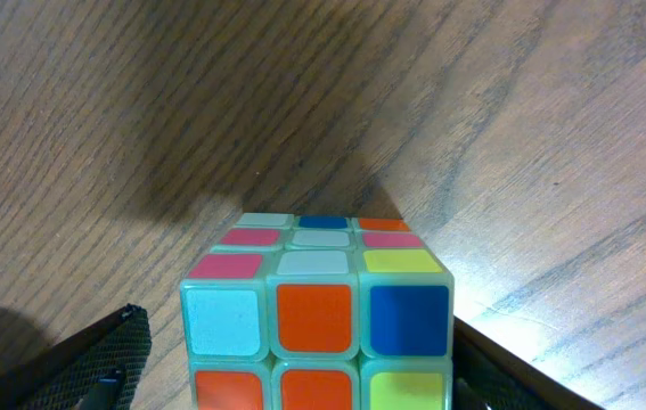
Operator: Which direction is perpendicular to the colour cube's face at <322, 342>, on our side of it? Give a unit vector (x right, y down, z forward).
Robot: [0.02, 0.18, -0.98]
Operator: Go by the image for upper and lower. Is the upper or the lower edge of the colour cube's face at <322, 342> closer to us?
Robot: upper
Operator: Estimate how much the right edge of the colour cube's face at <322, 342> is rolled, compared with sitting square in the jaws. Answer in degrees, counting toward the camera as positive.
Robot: 4
